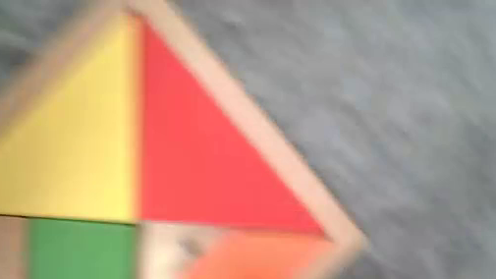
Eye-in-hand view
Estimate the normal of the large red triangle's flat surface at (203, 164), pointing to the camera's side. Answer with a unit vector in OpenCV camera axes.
(0.18, -0.12, -0.98)
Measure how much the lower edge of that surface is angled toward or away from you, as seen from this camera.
Toward by 4 degrees.
